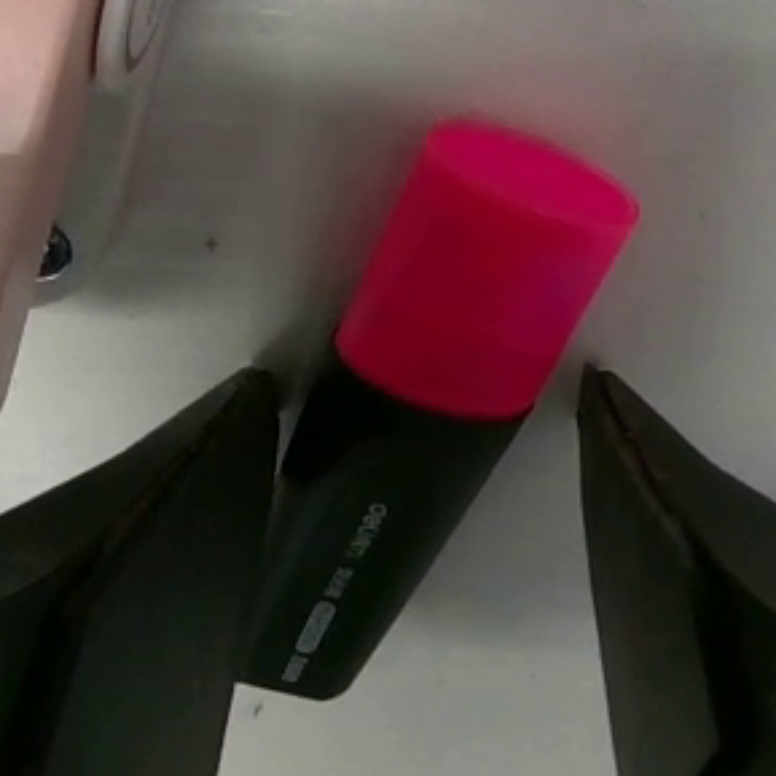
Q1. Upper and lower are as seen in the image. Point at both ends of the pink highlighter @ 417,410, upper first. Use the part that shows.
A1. 550,145 and 276,694

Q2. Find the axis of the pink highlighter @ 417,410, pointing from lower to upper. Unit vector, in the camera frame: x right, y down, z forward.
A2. x=0.32, y=-0.68, z=-0.66

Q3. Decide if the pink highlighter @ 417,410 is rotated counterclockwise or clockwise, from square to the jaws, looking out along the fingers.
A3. Clockwise.

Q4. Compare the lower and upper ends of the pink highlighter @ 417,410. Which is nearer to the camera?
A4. Upper.

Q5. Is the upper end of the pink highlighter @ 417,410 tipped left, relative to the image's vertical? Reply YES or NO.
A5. NO

